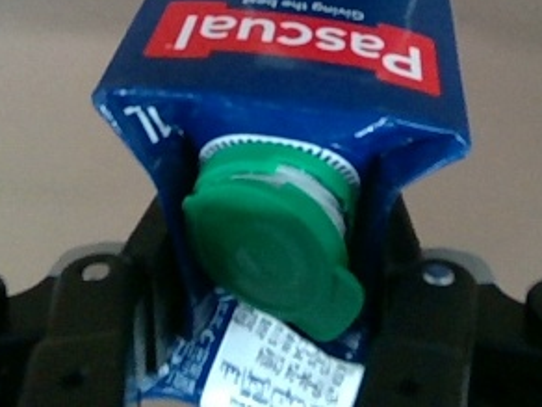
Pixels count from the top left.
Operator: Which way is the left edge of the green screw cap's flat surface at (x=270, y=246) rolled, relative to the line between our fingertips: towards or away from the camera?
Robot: Away
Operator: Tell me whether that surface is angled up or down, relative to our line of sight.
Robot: Down
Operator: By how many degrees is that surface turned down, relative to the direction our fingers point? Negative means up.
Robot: 22
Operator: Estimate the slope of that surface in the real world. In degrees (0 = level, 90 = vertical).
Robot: 17°
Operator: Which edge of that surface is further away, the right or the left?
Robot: Left
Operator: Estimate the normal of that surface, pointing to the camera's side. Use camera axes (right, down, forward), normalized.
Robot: (-0.39, 0.66, -0.64)
